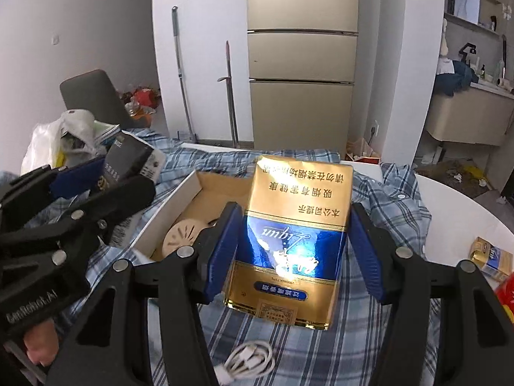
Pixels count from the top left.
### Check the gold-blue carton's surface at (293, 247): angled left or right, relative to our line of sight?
Left.

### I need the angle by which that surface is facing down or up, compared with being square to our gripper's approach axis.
40° up.

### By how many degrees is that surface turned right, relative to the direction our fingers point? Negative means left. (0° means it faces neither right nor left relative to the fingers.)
-11

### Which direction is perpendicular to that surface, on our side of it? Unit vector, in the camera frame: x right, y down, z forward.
[-0.29, -0.24, -0.93]

